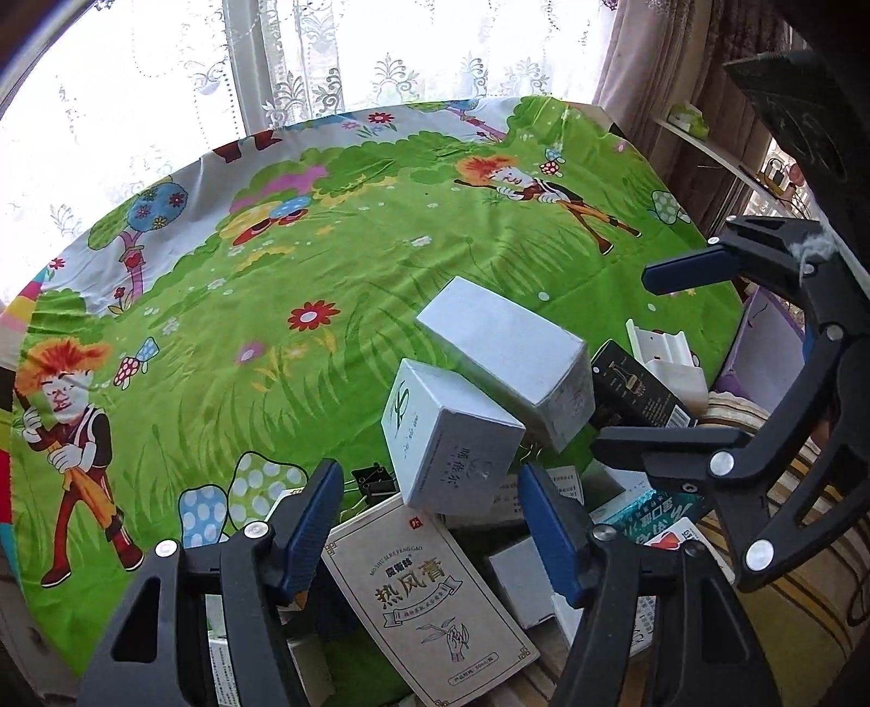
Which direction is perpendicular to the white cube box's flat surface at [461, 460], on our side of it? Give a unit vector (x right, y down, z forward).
(0.19, 0.17, -0.97)
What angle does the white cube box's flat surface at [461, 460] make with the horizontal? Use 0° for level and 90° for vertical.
46 deg
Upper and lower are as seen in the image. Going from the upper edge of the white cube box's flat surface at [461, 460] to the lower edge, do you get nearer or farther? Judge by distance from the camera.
farther
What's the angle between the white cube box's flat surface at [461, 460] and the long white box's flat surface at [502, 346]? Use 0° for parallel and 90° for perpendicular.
59 deg
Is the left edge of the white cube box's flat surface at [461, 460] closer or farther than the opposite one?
closer
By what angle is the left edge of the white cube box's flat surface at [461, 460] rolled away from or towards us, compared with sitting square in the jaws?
9 deg towards us
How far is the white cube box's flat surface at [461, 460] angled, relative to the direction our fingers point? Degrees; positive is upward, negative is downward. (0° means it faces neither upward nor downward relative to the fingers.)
1
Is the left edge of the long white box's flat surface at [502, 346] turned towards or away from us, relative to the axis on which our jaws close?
away from us
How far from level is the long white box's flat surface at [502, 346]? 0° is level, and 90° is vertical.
31 deg
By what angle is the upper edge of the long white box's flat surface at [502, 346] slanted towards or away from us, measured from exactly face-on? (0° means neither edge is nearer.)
33 deg away from us
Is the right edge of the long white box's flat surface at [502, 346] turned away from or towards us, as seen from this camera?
towards us
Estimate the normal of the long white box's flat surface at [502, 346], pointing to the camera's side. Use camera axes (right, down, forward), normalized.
(-0.48, -0.50, -0.72)
